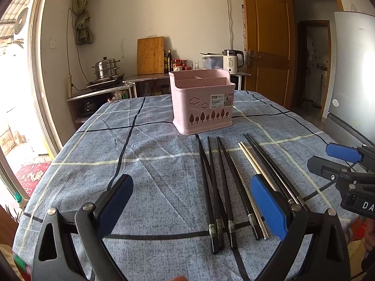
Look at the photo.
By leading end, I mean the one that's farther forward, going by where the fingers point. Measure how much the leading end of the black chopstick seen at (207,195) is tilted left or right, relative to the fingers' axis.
Left by 2 degrees.
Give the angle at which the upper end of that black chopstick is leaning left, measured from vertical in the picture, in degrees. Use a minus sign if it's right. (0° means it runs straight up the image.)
9
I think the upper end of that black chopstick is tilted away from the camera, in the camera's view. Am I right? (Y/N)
Y
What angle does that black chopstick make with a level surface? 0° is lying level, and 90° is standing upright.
1 degree.
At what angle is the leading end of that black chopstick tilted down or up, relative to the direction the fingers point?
Up by 13 degrees.
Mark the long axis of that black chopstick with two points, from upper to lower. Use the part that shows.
(197,135) and (216,253)
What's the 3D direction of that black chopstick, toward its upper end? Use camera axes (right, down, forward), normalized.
x=-0.02, y=-0.52, z=0.85
